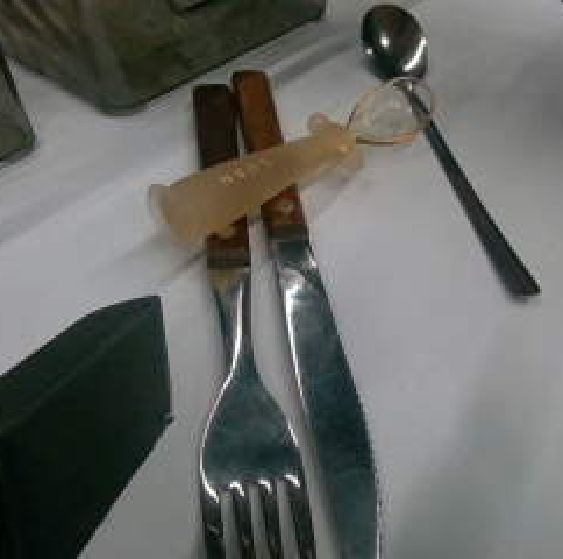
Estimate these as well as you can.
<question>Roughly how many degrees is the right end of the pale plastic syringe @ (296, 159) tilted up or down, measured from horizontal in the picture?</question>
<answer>26 deg up</answer>
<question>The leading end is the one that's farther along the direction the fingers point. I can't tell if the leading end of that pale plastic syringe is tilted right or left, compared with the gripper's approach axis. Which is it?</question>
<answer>Right</answer>
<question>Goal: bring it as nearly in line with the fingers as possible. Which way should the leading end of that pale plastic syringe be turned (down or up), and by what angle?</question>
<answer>Turn it 15 deg down</answer>
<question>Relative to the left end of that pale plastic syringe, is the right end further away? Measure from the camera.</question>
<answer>Yes</answer>
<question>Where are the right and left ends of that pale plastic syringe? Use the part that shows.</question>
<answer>(431, 92) and (159, 227)</answer>
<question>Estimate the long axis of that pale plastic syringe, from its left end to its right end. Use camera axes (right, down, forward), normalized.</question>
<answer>(0.60, -0.46, 0.65)</answer>
